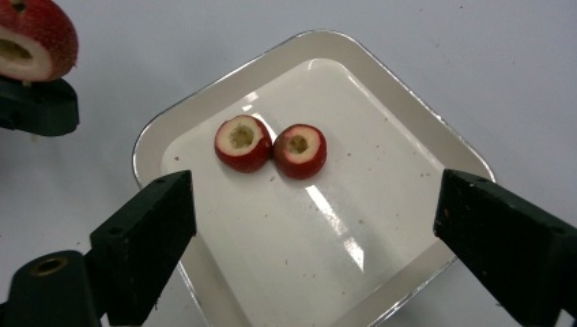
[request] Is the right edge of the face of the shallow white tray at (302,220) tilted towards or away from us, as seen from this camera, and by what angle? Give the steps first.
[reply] Normal (right, down, forward): [-0.08, -0.39, -0.92]
Result: 2° towards us
